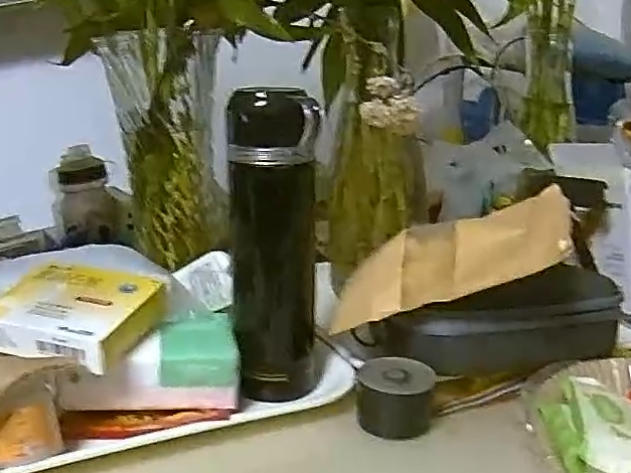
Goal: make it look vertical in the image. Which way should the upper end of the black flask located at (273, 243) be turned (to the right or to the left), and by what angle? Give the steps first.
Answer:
Ends: upper (269, 88); lower (275, 401)
Result: Turn it 1 degree to the right
